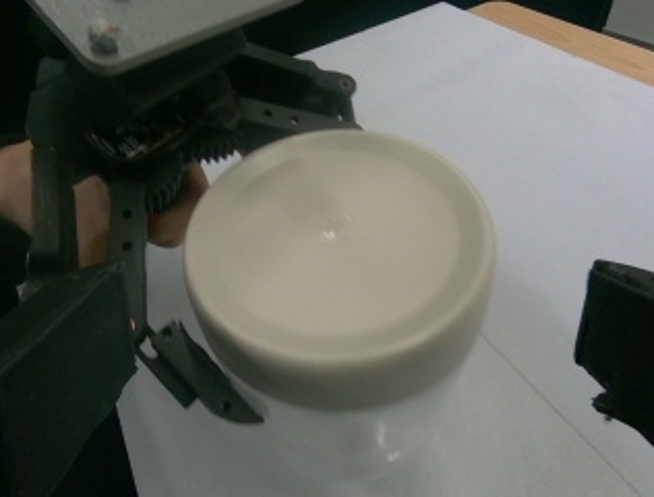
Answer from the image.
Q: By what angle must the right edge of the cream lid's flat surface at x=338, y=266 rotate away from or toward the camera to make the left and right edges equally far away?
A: Turn it away from the camera by 3°.
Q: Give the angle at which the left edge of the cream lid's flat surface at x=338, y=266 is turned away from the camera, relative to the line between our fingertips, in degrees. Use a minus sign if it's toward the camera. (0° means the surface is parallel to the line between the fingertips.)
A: 6
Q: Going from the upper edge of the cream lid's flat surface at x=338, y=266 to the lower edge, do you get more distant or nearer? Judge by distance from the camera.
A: Nearer.
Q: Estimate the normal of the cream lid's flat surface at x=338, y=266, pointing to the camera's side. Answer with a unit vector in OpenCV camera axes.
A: [-0.06, -0.60, -0.80]
